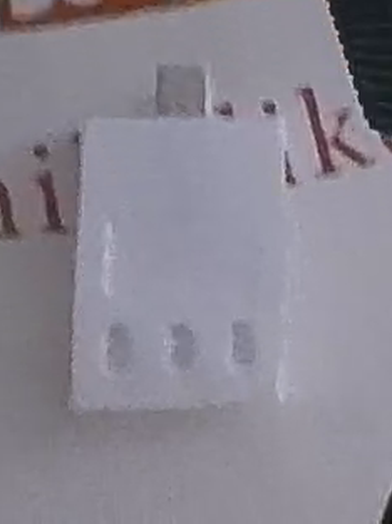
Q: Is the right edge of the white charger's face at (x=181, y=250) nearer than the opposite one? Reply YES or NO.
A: NO
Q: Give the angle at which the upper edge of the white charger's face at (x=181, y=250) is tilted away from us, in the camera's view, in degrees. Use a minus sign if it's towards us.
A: 0
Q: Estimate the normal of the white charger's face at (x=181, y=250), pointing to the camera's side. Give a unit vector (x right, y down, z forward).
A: (0.17, 0.02, -0.99)
